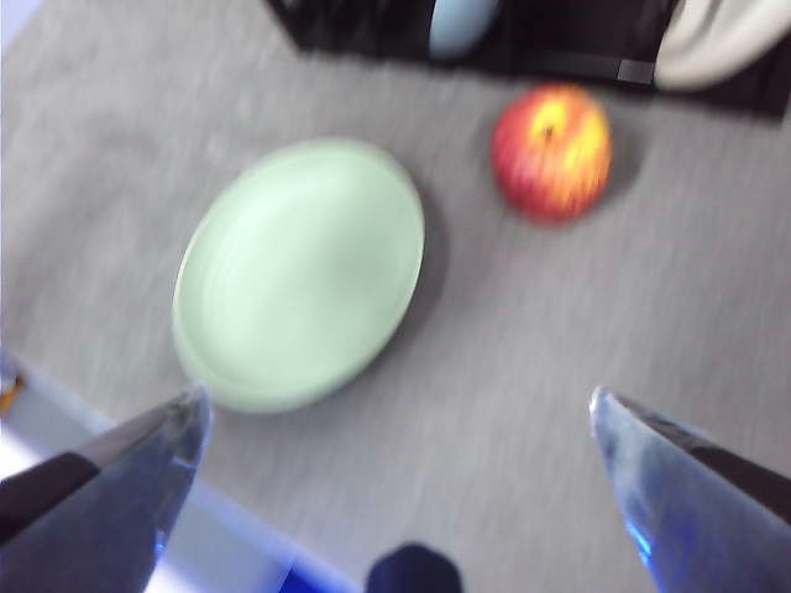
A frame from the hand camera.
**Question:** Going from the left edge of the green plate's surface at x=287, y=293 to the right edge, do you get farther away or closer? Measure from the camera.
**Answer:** closer

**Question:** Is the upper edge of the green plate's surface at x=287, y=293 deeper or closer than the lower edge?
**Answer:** deeper

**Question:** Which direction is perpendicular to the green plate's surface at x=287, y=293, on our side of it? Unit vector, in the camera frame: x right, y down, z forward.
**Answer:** [-0.35, -0.39, -0.85]

